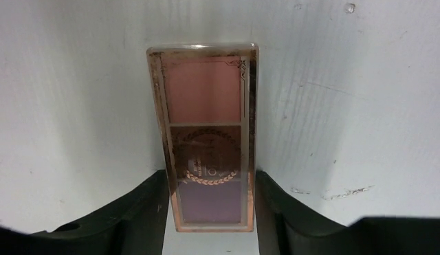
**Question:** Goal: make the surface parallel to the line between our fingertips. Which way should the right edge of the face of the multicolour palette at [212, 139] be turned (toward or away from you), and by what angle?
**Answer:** turn it 2 degrees away from me

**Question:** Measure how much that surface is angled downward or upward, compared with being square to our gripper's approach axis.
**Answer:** 22 degrees upward

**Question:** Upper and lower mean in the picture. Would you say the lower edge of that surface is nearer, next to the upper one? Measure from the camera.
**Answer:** no

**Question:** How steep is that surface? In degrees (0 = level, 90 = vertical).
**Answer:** 2 degrees

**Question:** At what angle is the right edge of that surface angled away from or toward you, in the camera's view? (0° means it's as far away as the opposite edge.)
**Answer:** 4 degrees toward me

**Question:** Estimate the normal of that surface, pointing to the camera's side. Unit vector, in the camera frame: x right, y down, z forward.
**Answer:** x=-0.04, y=0.40, z=-0.91

